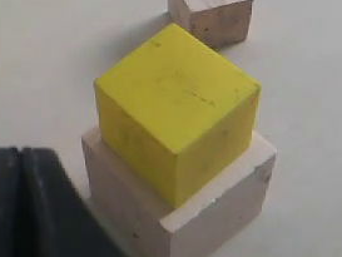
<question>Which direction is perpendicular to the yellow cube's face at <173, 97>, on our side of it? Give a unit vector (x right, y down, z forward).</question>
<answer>(0.02, -0.52, -0.85)</answer>
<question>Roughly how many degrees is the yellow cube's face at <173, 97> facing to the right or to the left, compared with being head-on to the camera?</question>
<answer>2° to the right</answer>
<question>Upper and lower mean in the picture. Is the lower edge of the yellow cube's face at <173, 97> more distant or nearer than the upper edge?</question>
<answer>nearer</answer>
